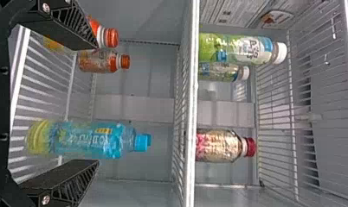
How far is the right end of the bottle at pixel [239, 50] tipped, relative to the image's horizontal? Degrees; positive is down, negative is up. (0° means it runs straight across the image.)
5
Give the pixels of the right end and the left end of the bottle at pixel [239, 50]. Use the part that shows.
[286, 54] and [198, 46]
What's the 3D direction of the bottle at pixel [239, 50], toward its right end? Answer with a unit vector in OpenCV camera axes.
x=0.99, y=0.08, z=0.06
